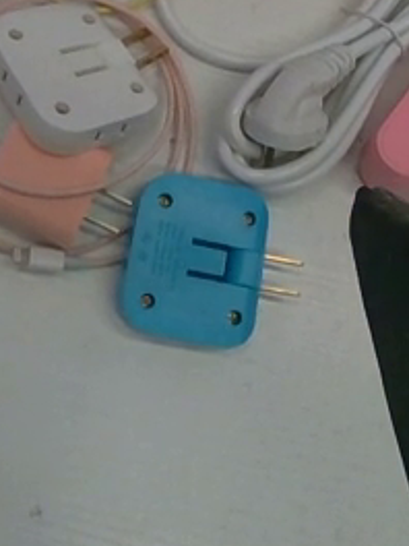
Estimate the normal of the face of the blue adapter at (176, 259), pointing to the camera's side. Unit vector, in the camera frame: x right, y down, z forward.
(0.27, -0.04, -0.96)
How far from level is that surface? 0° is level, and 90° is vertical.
5°.
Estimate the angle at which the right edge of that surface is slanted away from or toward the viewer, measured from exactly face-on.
14° away.
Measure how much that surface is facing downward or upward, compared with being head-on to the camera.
3° up.
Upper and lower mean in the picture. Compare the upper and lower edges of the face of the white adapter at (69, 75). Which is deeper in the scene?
Upper.
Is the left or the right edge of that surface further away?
Right.
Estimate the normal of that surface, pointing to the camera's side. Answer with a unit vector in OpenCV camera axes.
(0.35, -0.43, -0.83)
